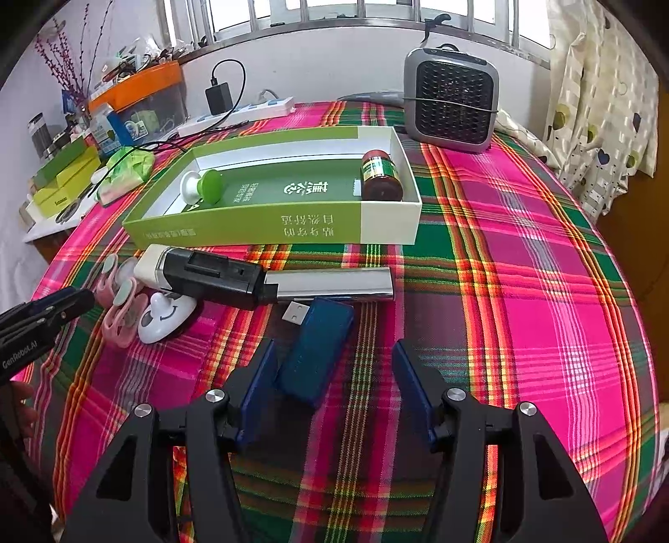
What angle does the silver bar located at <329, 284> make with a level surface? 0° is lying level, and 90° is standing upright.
0 degrees

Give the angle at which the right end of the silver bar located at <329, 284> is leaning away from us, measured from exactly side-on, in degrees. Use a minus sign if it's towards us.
-5

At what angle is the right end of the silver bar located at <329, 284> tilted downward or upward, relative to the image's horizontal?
up by 2 degrees

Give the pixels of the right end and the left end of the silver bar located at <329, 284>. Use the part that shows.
<393, 282> and <266, 286>

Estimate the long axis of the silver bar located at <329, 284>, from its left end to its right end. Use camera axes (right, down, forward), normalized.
[1.00, -0.03, -0.05]

